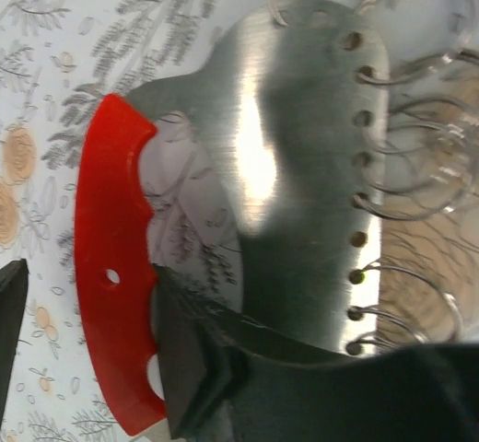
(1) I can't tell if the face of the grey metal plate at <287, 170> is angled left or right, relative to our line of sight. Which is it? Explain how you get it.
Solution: Normal (right, down, forward): [-0.42, 0.17, -0.89]
Result: Left
